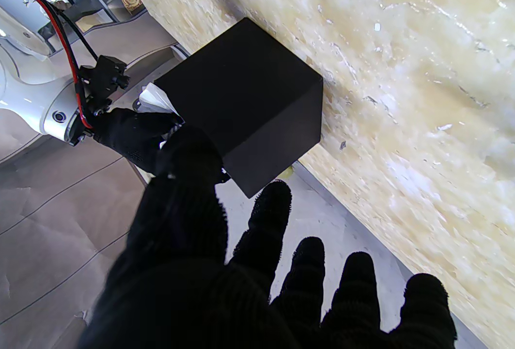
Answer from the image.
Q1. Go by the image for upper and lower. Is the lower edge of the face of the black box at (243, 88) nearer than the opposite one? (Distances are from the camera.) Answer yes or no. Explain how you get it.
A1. Normal (right, down, forward): [-0.17, -0.36, -0.91]
Result: Yes.

